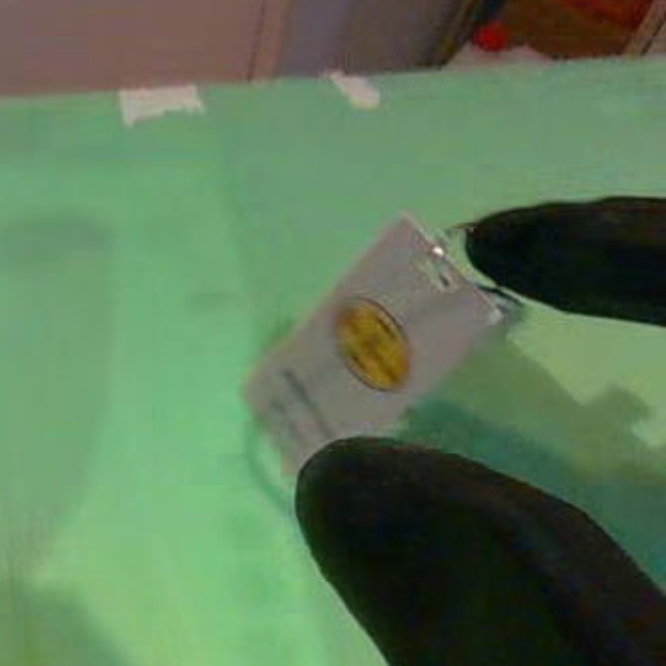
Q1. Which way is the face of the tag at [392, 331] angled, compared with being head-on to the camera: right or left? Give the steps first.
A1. Normal (right, down, forward): (-0.67, 0.03, -0.74)
Result: Left

